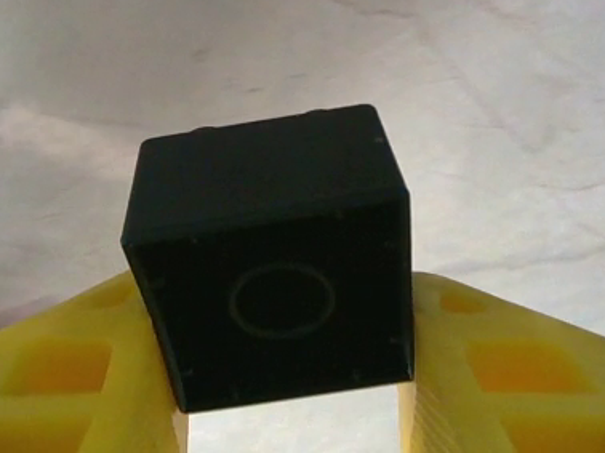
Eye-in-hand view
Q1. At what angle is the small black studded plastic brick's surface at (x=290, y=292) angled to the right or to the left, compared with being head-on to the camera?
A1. to the right by 6°

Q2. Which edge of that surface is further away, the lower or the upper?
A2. the lower edge

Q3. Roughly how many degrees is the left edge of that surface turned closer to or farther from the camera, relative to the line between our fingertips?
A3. closer to the camera by 4°

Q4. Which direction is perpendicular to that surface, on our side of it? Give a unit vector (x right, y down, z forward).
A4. x=0.09, y=0.58, z=-0.81

